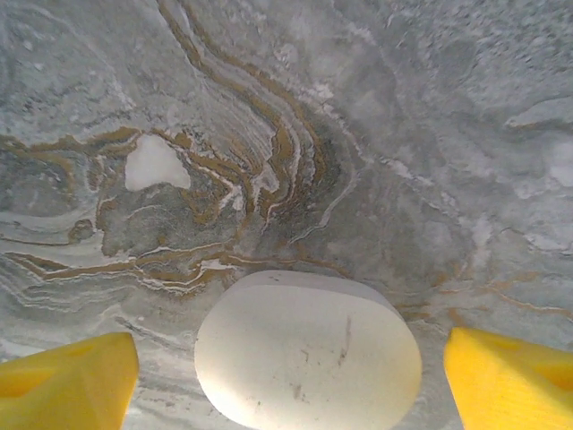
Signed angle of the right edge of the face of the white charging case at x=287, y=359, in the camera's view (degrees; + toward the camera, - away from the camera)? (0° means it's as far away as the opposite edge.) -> 5
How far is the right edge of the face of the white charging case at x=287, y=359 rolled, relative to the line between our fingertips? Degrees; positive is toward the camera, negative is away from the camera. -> 5
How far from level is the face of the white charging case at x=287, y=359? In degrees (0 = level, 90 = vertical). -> 9°
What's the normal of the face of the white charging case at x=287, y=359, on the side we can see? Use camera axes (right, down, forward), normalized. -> [-0.09, -0.04, -1.00]
